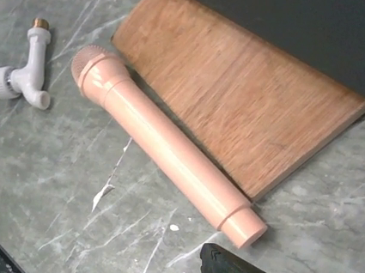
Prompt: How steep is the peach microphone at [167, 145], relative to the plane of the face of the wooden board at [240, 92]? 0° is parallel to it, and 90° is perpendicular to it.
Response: 5°

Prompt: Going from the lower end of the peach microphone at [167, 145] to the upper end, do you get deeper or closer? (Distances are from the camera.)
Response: deeper

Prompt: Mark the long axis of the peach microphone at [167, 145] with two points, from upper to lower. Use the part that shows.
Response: [79, 50] and [255, 240]

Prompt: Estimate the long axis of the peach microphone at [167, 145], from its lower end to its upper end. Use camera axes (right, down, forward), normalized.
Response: (-0.62, -0.64, 0.45)

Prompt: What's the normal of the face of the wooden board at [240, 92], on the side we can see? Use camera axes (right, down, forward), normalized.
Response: (-0.43, -0.30, -0.85)

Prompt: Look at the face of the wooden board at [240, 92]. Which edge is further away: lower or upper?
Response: upper

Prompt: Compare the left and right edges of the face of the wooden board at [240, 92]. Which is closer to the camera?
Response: right

